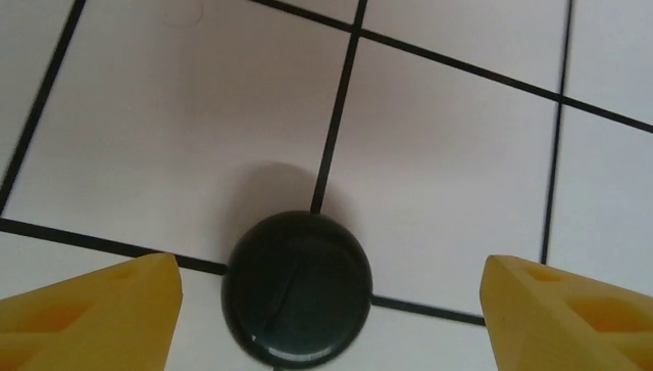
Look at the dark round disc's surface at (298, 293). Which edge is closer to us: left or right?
the left edge
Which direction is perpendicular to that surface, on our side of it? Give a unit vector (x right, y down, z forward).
(0.26, 0.04, -0.97)
